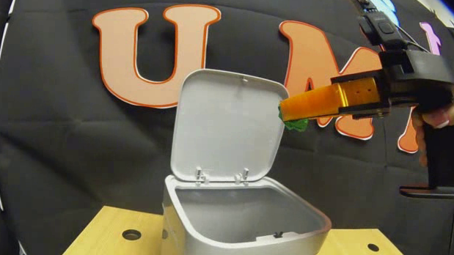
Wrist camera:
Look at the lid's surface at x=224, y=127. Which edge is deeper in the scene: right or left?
right
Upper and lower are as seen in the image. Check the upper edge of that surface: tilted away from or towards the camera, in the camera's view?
towards
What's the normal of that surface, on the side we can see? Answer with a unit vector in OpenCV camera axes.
(0.42, 0.25, -0.87)
